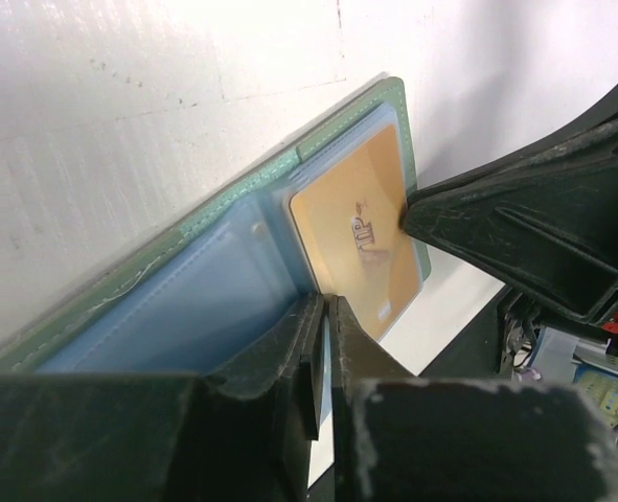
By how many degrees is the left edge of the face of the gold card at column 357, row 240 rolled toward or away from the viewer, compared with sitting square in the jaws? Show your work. Normal (right, down, forward): x=0.69, y=0.24, z=-0.68
Line between the fingertips: x=1.00, y=0.01, z=-0.09
Result: 48 deg toward
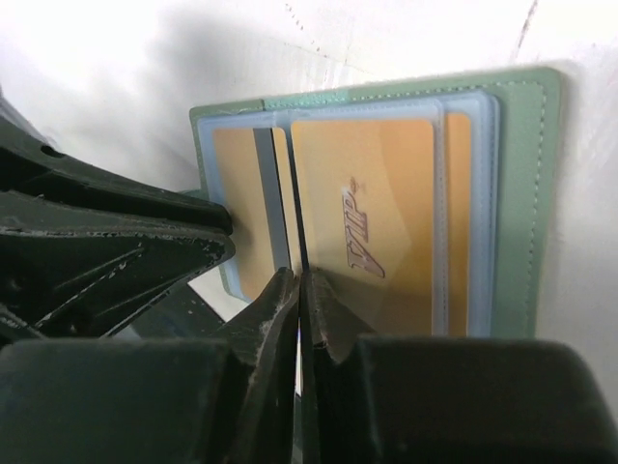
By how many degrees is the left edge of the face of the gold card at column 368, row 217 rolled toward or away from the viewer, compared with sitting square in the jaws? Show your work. Normal (right, down, forward): x=-0.68, y=0.31, z=-0.67
Line between the fingertips: x=1.00, y=0.01, z=0.01
Result: 43 deg away
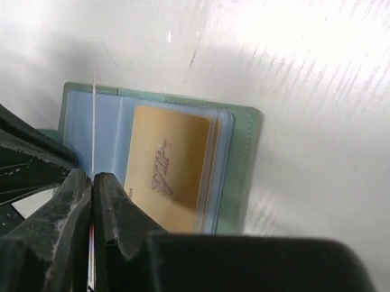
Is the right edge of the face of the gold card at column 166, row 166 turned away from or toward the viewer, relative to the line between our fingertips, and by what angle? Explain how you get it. Normal (right, down, forward): x=-0.46, y=0.02, z=-0.89
Line between the fingertips: x=0.96, y=0.00, z=0.26
Result: 43 deg toward
